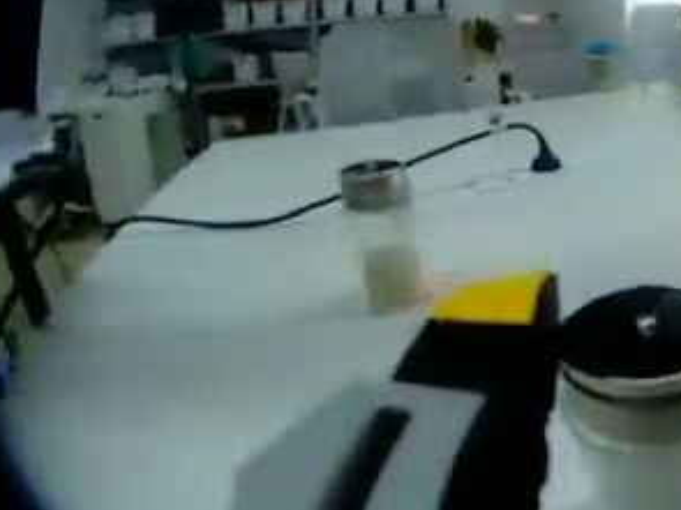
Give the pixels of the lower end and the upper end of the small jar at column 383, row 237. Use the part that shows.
column 400, row 311 and column 370, row 161
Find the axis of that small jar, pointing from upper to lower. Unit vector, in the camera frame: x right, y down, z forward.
(0.18, 0.91, 0.37)
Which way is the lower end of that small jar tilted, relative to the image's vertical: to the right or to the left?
to the right
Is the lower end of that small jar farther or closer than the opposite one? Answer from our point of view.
farther
